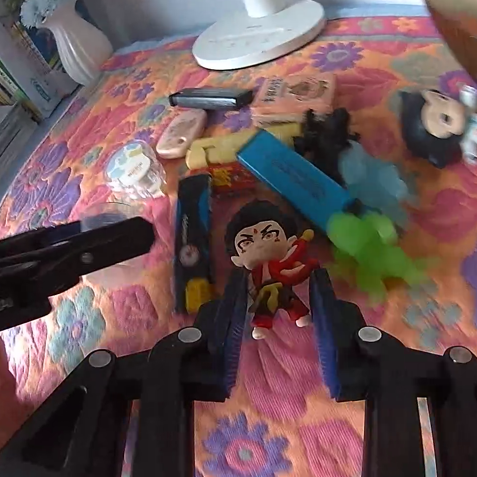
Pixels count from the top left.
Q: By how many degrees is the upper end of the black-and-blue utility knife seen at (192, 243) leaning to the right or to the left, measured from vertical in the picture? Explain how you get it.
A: Ends: upper (192, 172); lower (194, 314)
Result: To the left by 1 deg.
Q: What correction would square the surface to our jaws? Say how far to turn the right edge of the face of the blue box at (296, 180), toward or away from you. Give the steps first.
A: Normal (right, down, forward): (-0.37, -0.23, -0.90)
Line between the fingertips: (0.99, 0.01, -0.12)
Result: Turn it away from me by 16 deg.
